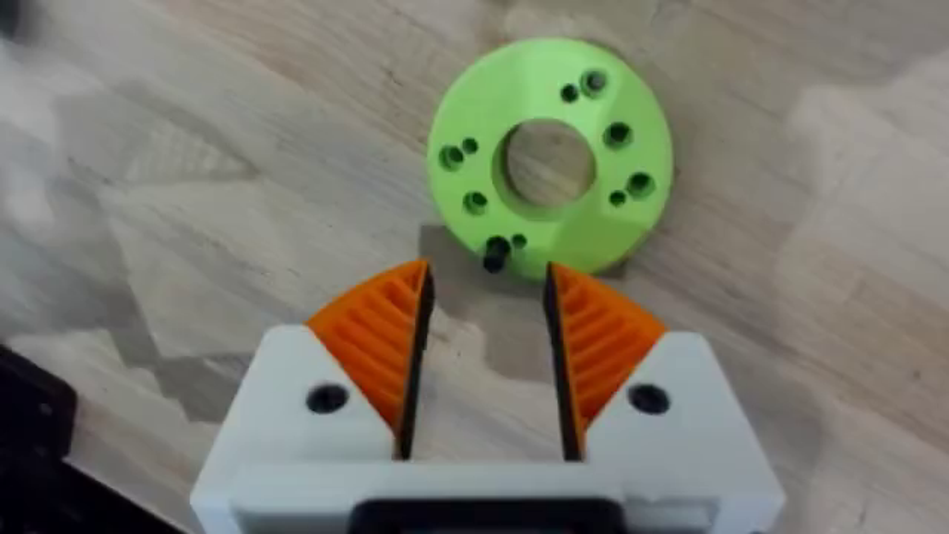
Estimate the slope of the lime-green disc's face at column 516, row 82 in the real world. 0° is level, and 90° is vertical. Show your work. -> Normal (right, down, forward): x=-0.22, y=0.39, z=-0.90
Up: x=-0.24, y=0.38, z=-0.89
Result: 1 degree
